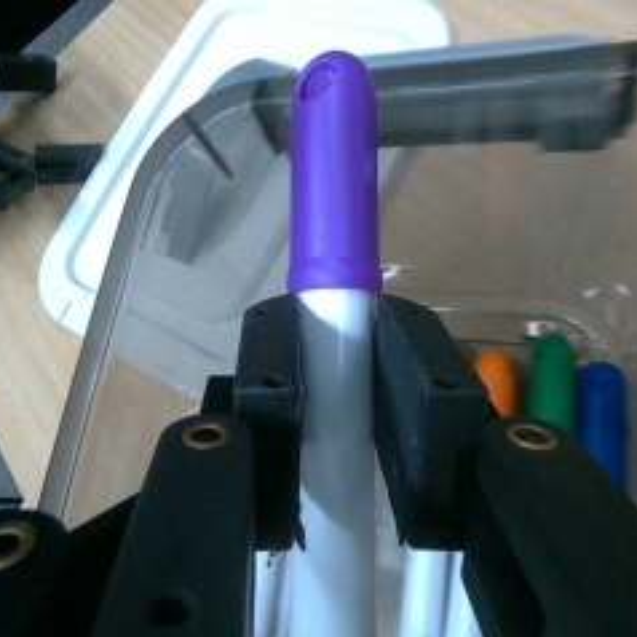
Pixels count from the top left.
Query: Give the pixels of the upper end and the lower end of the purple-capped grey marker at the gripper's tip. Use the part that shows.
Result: (338, 51) and (331, 290)
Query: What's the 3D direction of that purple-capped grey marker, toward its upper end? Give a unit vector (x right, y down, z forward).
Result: [0.03, -0.99, 0.16]
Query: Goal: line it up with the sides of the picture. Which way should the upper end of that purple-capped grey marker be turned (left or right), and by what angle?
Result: Turn it 2 degrees left.
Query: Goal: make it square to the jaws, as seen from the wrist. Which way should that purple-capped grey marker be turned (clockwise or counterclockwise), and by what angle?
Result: Turn it 2 degrees counterclockwise.
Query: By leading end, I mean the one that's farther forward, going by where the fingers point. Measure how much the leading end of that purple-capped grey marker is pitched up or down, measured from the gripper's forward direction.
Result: 64 degrees up.
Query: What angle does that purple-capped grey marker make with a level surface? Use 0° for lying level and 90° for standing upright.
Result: 9 degrees.
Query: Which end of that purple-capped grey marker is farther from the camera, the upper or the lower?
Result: The upper end.
